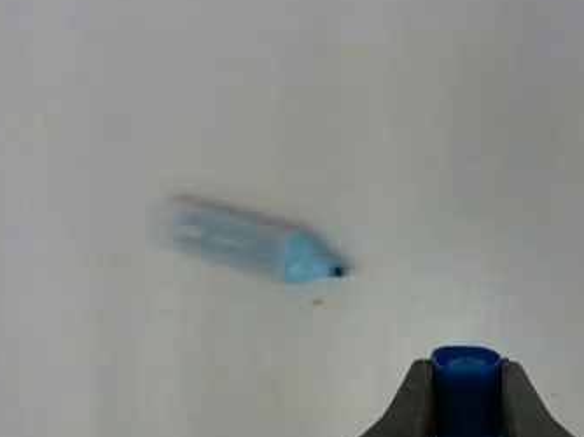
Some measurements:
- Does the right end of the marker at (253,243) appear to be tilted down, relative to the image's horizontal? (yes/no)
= yes
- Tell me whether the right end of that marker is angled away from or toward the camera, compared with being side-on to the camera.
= toward
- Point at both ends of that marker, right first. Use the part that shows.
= (345,271) and (154,213)
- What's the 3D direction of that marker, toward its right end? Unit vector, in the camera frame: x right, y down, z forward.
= (0.84, 0.25, -0.48)
